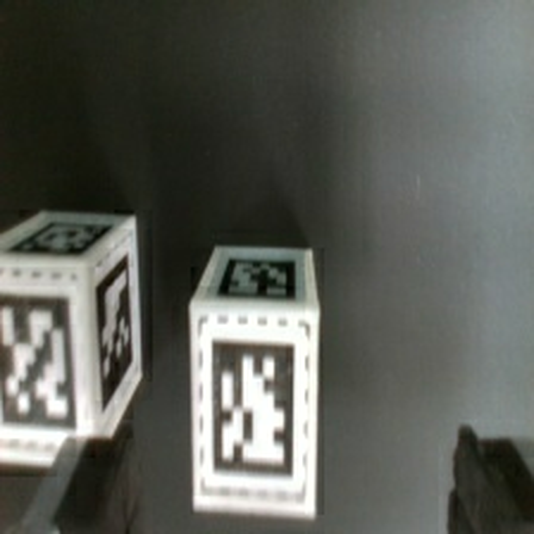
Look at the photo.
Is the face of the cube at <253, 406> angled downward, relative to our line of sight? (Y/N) Y
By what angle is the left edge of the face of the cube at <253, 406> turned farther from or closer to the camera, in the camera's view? Farther from the camera by 6 degrees
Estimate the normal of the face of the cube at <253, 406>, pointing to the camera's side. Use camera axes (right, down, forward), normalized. (-0.06, 0.24, -0.97)
